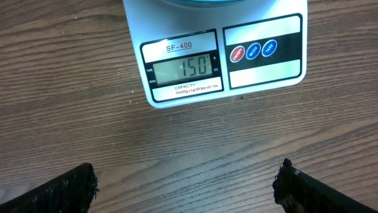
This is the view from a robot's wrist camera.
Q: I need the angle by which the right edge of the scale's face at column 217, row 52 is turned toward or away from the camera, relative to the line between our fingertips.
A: Away from the camera by 1 degree
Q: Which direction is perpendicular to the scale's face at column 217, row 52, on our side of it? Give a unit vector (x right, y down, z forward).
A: [0.00, 0.31, -0.95]
